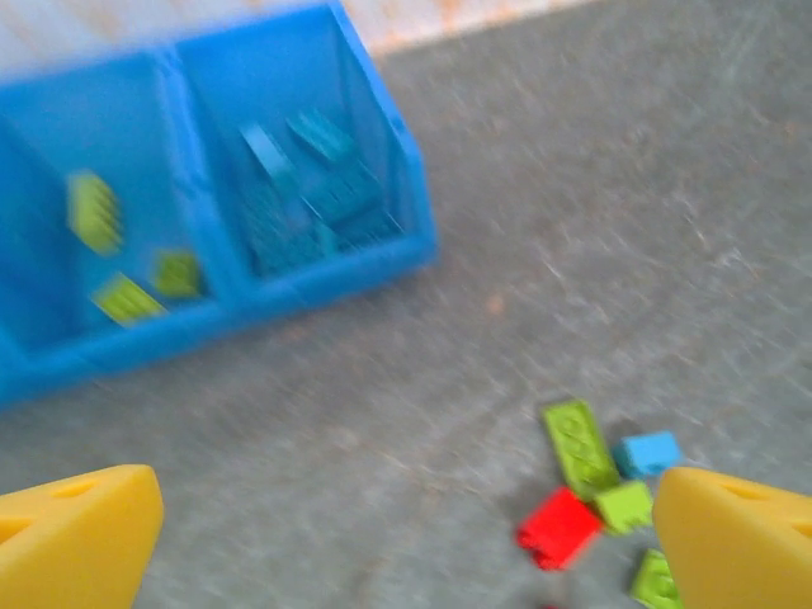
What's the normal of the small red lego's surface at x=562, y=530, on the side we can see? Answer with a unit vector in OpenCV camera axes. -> [-0.04, -0.46, -0.89]
